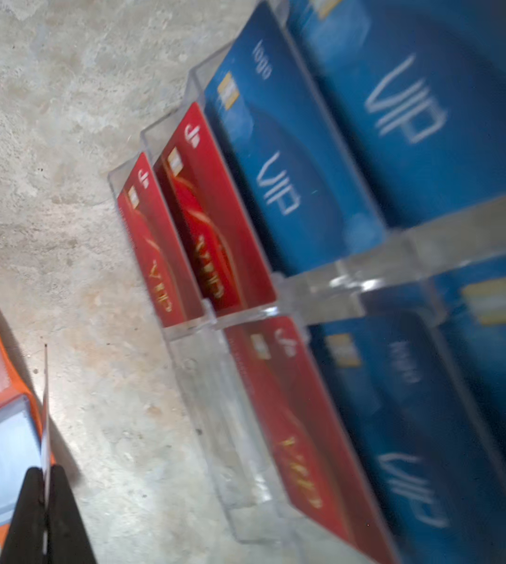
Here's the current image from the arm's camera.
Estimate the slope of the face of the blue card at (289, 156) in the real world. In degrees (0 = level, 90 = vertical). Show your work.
Normal (right, down, forward): x=-0.63, y=0.22, z=-0.75
Up: x=0.15, y=-0.09, z=-0.99
Result: 51°
